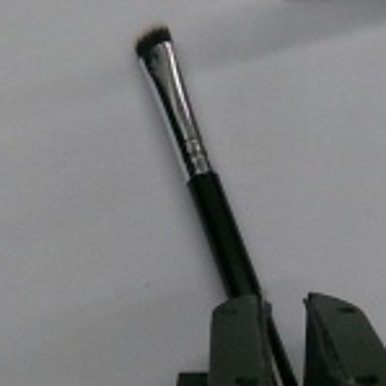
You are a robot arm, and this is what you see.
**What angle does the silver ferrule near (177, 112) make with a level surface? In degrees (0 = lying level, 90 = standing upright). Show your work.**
Ends: upper (153, 45); lower (200, 175)
Axis, lower to upper (right, down, forward): [-0.27, -0.78, 0.56]
Up: [-0.05, -0.56, -0.83]
Result: 1°

